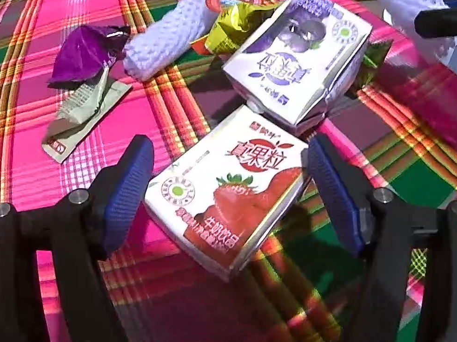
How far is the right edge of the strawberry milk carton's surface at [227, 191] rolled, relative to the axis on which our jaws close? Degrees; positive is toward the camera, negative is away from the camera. 0
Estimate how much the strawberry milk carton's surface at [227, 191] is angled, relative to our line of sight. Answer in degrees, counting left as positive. 0
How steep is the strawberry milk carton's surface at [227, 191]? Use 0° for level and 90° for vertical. 5 deg
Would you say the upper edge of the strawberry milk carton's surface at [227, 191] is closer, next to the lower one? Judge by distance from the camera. No
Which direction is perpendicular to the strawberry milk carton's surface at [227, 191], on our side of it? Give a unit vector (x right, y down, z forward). (0.00, -0.42, -0.91)
